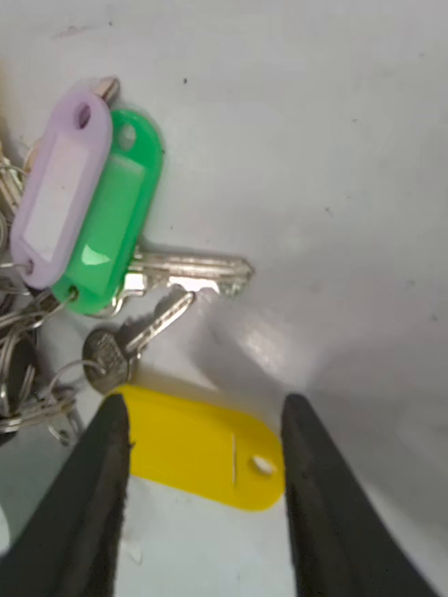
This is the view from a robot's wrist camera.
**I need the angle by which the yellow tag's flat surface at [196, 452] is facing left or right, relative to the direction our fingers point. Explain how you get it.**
Normal (right, down, forward): (-0.37, 0.33, -0.87)
Fingers: (-0.05, -0.67, 0.74)
Result: Left by 26°

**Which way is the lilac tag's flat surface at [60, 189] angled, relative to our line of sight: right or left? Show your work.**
Normal (right, down, forward): (-0.38, 0.27, -0.88)
Result: Left

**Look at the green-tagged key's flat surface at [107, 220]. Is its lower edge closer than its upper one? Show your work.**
Normal (right, down, forward): (-0.35, 0.26, -0.90)
Result: No

